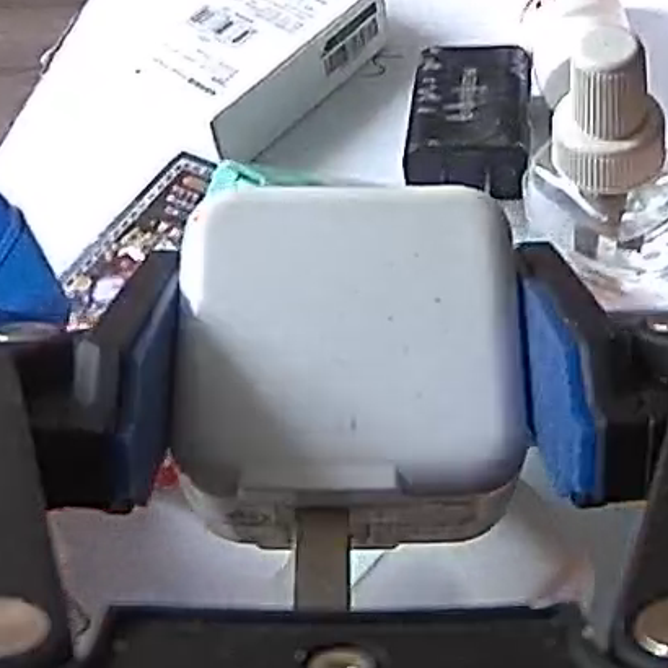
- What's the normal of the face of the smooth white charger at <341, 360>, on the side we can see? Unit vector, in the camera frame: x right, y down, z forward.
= x=-0.03, y=-0.46, z=-0.89
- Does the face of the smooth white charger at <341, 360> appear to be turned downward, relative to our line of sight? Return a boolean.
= False
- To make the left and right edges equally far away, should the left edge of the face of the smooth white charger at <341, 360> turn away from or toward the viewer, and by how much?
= Turn it toward the viewer by 1 degree
